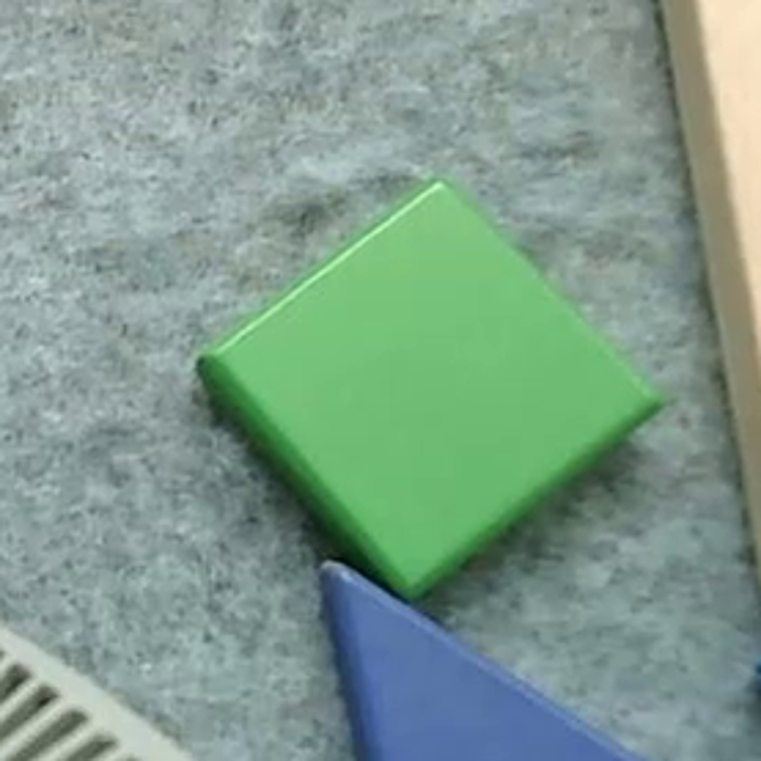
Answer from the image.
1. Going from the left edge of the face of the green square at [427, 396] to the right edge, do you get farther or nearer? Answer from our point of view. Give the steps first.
Normal (right, down, forward): x=0.19, y=-0.25, z=-0.95
Result: Farther
